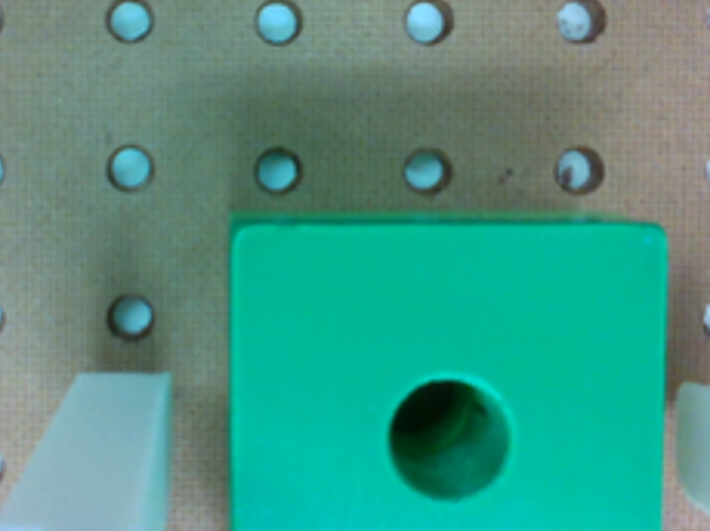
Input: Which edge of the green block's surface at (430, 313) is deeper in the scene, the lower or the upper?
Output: lower
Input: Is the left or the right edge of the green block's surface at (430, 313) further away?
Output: right
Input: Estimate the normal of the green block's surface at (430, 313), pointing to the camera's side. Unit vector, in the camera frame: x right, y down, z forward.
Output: [0.16, 0.15, -0.98]
